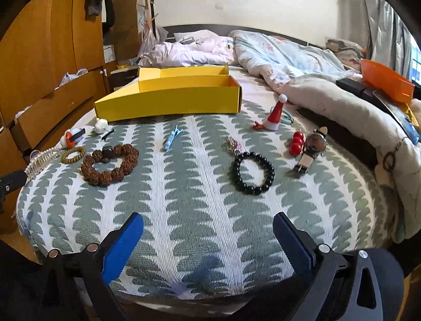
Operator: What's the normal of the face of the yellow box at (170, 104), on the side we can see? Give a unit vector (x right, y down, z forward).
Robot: [-0.04, 0.57, -0.82]
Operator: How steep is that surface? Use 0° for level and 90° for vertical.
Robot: 80°
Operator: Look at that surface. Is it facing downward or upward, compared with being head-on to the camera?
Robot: down
